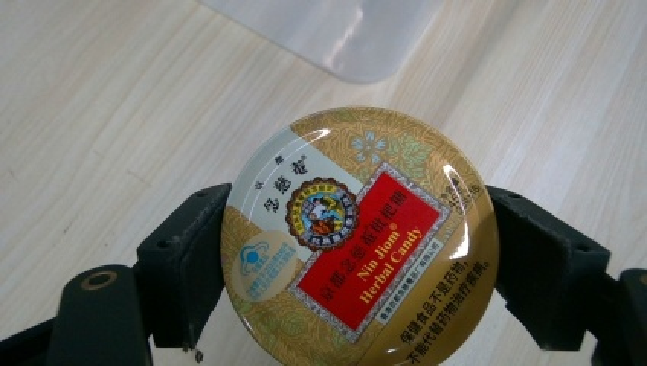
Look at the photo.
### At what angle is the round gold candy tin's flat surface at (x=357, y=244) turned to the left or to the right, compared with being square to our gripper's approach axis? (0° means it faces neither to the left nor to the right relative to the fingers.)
To the left by 1 degree

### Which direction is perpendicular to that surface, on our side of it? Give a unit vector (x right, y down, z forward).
x=-0.02, y=-0.05, z=-1.00

